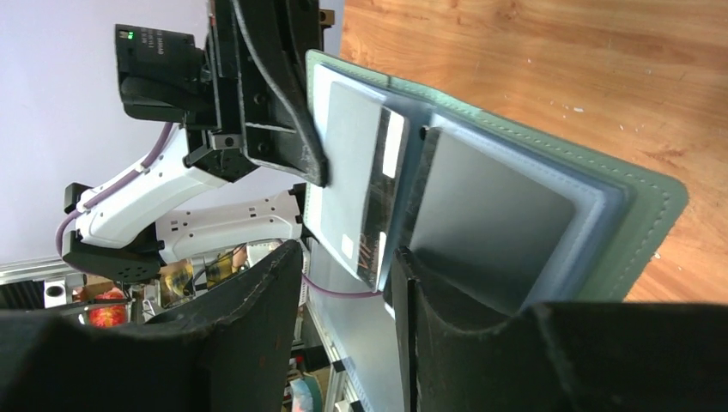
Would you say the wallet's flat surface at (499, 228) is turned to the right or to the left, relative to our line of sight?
left
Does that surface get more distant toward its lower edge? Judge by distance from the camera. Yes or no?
yes
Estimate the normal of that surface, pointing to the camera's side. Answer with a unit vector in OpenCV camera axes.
[-0.77, 0.23, -0.60]
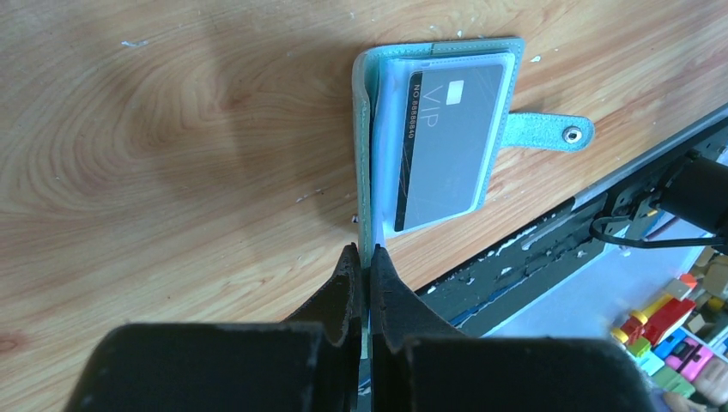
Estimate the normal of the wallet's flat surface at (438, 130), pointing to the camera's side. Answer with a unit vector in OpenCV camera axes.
[0.42, 0.52, -0.74]
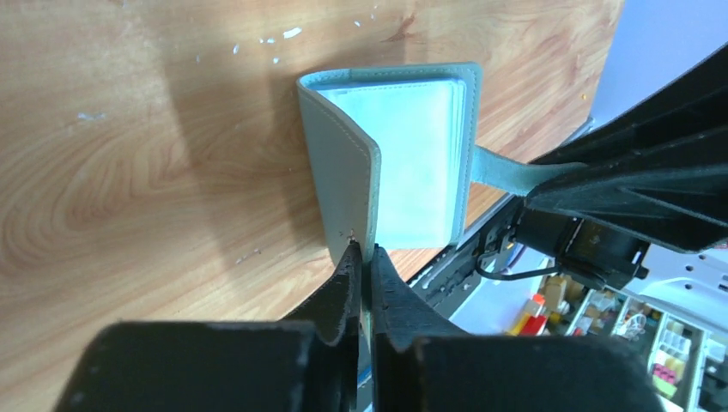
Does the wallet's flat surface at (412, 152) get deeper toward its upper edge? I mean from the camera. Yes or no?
no
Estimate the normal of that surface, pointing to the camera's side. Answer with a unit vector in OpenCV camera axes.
[-0.07, 0.55, -0.83]
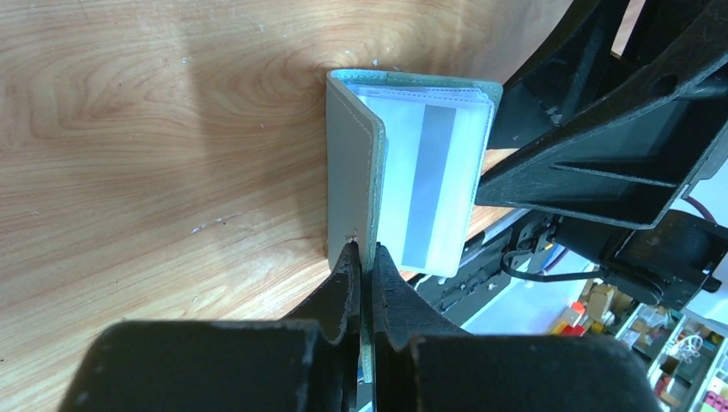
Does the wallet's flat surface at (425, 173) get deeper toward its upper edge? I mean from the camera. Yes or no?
no
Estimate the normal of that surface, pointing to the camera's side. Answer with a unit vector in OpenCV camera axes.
[-0.13, 0.44, -0.89]
